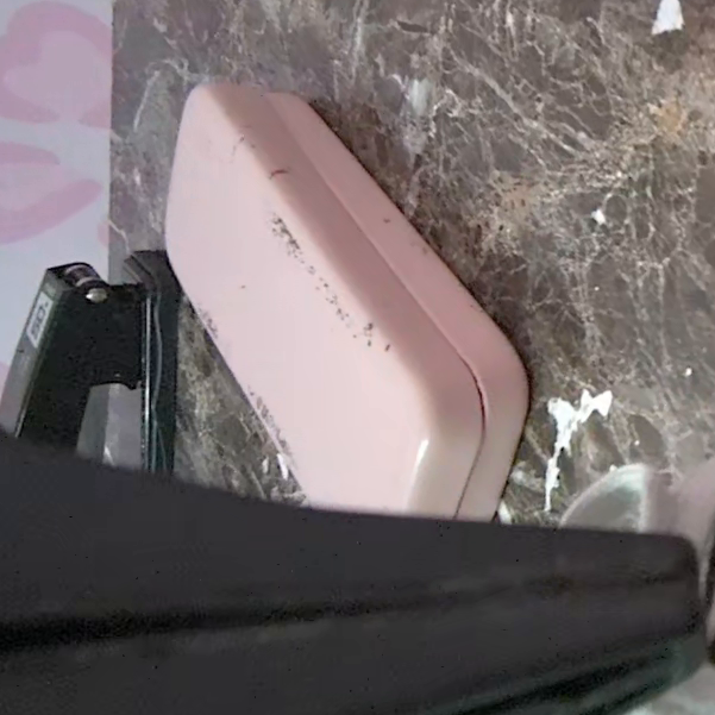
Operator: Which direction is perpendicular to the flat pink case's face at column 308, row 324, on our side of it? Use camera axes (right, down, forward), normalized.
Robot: (-0.91, 0.09, -0.41)
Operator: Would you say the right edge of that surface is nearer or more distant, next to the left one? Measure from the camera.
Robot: Nearer.
